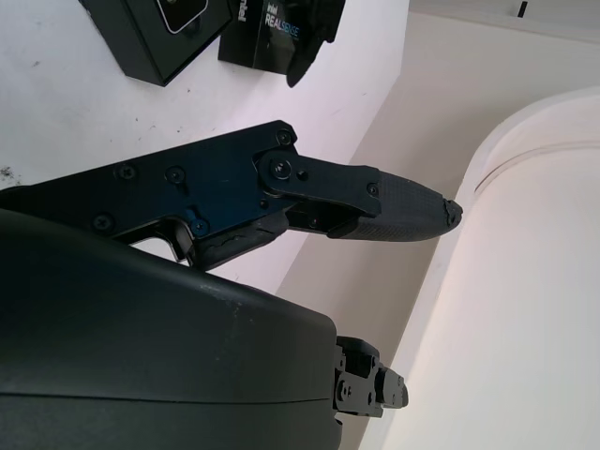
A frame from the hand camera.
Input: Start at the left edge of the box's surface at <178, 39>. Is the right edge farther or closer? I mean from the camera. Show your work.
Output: Normal (right, down, forward): [0.87, 0.33, -0.35]
Result: farther
